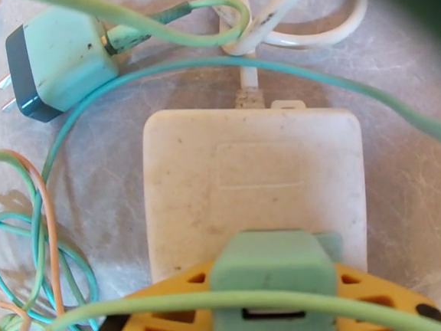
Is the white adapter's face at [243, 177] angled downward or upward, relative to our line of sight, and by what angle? 1° up
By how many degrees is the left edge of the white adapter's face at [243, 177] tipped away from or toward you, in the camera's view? 5° toward
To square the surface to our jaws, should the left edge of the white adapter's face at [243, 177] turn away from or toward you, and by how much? turn it 9° away from me
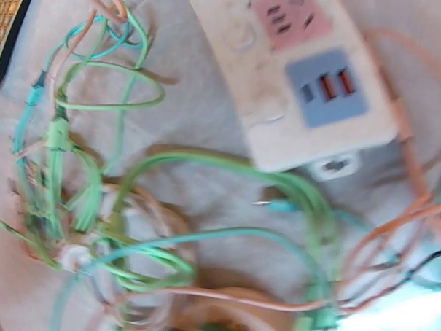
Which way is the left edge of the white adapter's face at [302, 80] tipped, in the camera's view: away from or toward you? away
